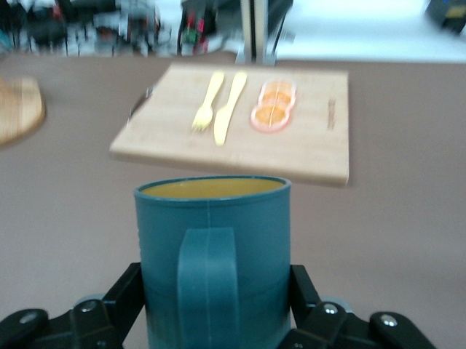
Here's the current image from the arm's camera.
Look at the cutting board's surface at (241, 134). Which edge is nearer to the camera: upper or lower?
The lower edge.
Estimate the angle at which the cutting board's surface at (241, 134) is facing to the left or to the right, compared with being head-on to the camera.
To the left by 7°.
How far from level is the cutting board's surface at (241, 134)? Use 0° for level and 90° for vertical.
1°.
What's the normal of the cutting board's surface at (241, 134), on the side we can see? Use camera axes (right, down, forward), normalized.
[-0.10, -0.65, -0.75]
